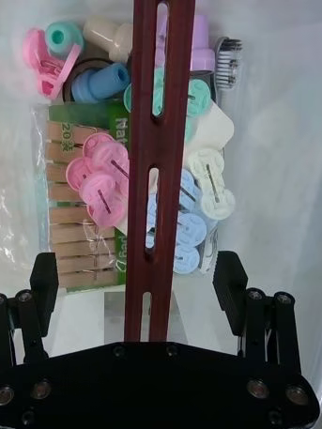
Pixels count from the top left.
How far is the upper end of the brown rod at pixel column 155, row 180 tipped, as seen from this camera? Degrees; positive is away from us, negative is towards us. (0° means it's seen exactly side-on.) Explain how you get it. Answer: Ends: upper column 165, row 0; lower column 145, row 342
Axis, lower to upper (right, down, forward): [0.06, -0.95, -0.31]
Result: -16
